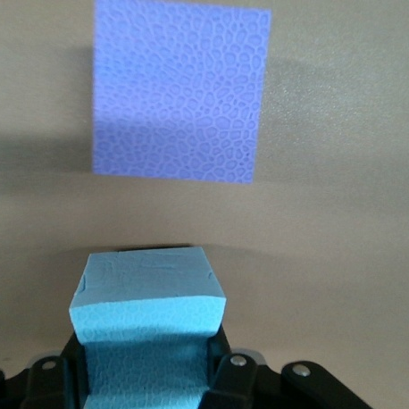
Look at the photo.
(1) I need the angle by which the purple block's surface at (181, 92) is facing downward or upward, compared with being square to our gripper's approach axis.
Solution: 4° down
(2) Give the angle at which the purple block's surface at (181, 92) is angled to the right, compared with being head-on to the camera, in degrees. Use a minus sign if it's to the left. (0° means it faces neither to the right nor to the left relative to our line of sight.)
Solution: 2
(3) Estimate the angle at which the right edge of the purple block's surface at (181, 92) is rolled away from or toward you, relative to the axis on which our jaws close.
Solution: 1° away
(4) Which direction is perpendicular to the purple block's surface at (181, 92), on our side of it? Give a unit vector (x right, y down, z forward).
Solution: [0.11, 0.16, -0.98]
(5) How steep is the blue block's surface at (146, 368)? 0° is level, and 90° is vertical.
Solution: 9°
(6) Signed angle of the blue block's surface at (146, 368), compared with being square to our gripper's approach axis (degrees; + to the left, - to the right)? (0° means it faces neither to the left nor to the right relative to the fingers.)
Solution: -5
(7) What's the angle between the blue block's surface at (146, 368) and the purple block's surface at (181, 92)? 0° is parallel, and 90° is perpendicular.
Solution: 8°
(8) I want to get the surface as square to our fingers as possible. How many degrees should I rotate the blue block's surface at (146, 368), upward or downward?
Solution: Turn it 2° down
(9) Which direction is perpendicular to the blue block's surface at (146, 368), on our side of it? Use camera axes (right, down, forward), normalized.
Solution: [0.19, 0.05, -0.98]
